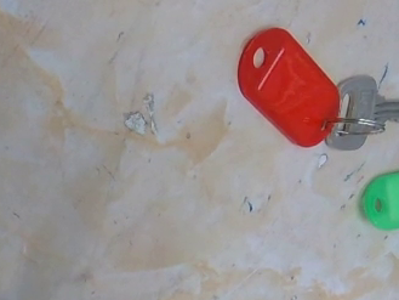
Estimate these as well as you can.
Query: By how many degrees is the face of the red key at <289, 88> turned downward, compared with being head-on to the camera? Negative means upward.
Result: 5
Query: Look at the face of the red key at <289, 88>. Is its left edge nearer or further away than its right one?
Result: nearer
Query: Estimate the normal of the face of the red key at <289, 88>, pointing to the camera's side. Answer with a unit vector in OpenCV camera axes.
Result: x=0.62, y=0.13, z=-0.77
